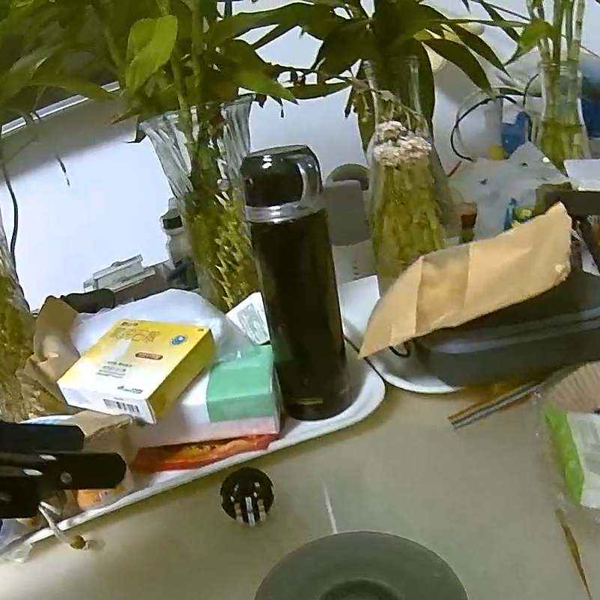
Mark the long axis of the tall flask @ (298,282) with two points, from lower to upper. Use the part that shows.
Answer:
(321,419) and (276,147)
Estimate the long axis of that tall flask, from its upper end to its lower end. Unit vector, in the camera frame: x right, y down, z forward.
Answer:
x=0.16, y=0.91, z=0.38
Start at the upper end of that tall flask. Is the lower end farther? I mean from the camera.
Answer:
yes
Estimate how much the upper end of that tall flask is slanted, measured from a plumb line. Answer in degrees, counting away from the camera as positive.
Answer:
-1
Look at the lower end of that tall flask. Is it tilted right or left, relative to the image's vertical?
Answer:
right
